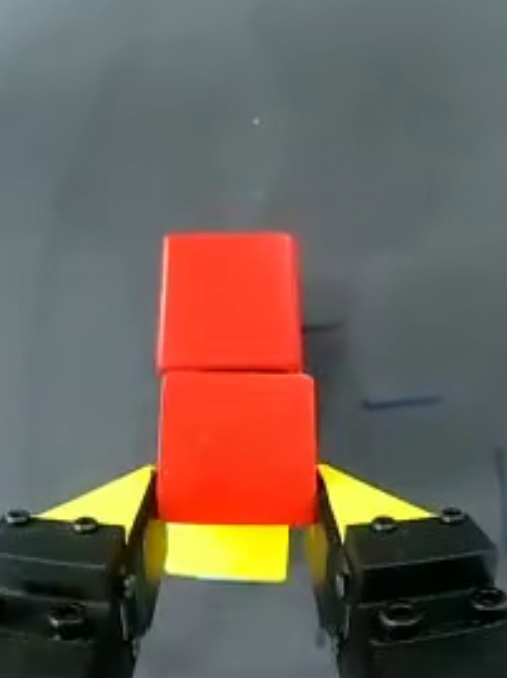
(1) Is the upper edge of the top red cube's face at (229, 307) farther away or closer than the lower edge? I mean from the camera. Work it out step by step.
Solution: Normal (right, down, forward): [-0.01, -0.27, -0.96]
Result: Farther away.
